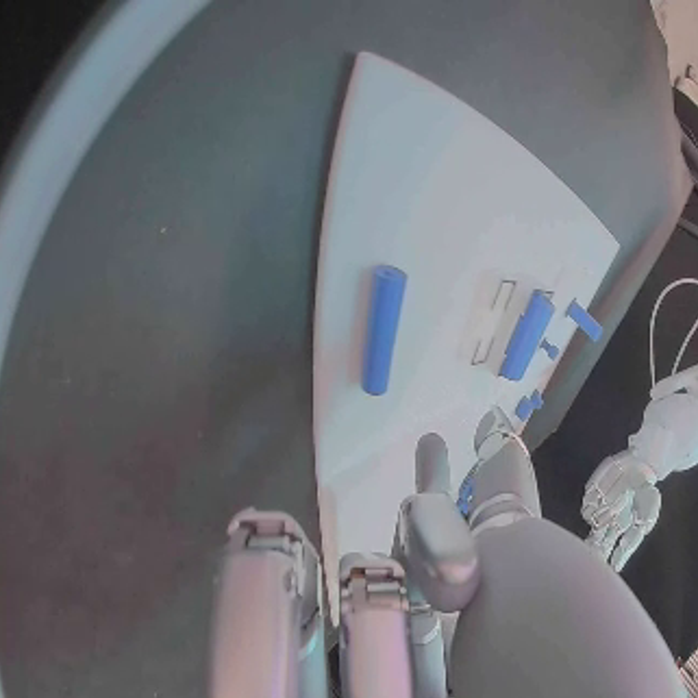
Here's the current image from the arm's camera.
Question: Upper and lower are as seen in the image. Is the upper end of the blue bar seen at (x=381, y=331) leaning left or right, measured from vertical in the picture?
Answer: Right

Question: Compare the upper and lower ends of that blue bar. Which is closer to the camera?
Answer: The upper end

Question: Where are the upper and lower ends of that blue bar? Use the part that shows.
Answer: (x=392, y=266) and (x=373, y=395)

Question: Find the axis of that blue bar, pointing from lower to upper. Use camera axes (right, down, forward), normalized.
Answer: x=0.07, y=-0.88, z=-0.48

